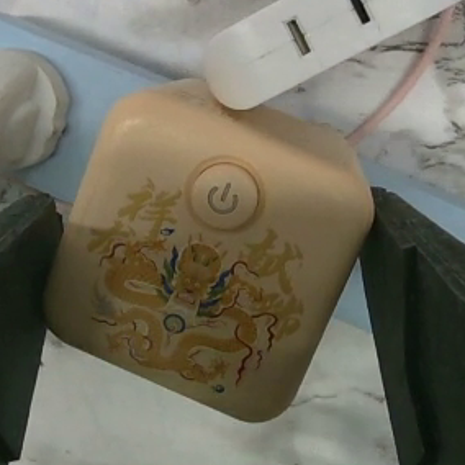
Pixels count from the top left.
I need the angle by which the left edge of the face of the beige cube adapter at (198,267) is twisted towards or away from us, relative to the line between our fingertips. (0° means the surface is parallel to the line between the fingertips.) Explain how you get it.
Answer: Normal (right, down, forward): (-0.07, 0.31, -0.95)
Line between the fingertips: (1.00, -0.01, -0.01)
Result: 4 deg away
